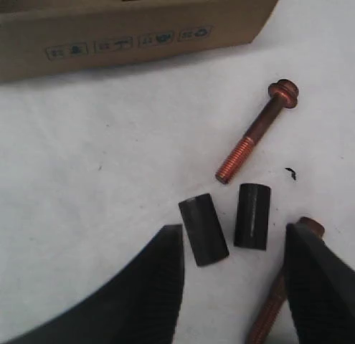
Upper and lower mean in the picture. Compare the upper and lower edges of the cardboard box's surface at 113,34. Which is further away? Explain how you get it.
Normal (right, down, forward): (0.29, 0.95, -0.13)
Result: The lower edge
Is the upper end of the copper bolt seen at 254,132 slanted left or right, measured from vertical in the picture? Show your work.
Ends: upper 292,82; lower 219,181
Result: Right
